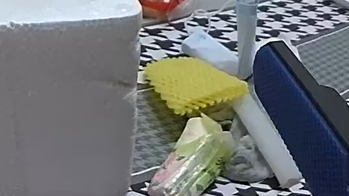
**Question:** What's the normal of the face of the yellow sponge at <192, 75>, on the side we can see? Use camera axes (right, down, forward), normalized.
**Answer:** x=-0.09, y=-0.91, z=-0.40

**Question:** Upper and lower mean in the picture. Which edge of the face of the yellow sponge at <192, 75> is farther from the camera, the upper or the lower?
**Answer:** upper

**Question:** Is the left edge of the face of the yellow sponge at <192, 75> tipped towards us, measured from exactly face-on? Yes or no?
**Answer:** no

